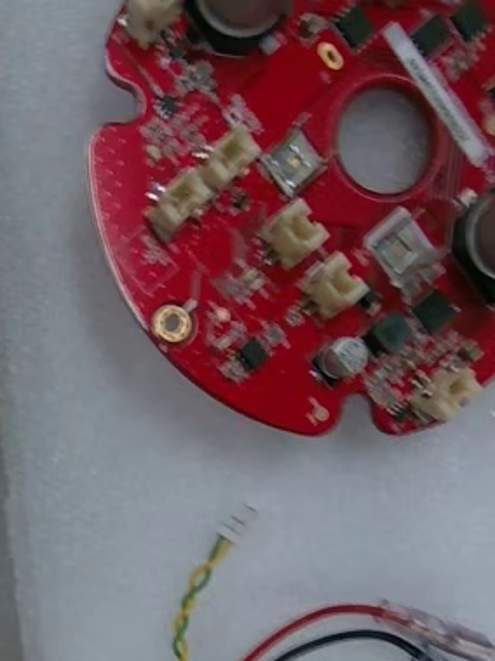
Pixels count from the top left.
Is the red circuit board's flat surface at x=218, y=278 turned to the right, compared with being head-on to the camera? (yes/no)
Yes.
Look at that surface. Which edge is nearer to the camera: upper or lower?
The lower edge.
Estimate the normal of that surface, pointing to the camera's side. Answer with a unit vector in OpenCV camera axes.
x=0.35, y=-0.21, z=-0.91
